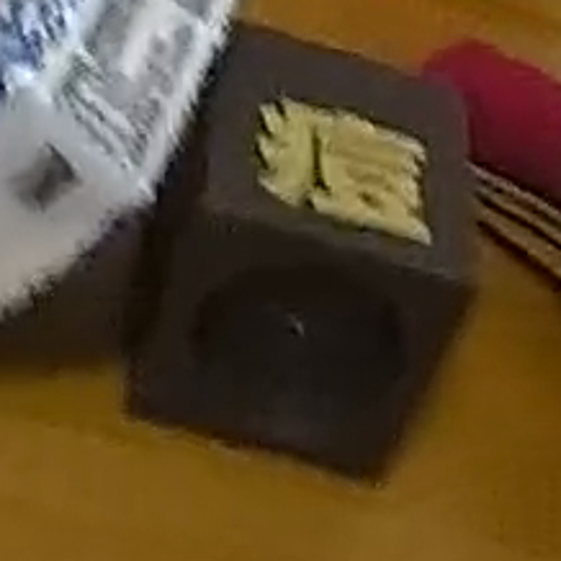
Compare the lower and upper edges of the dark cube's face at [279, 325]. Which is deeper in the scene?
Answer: the lower edge
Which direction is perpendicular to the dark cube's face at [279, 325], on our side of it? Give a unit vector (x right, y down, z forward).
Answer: (0.03, 0.62, -0.78)
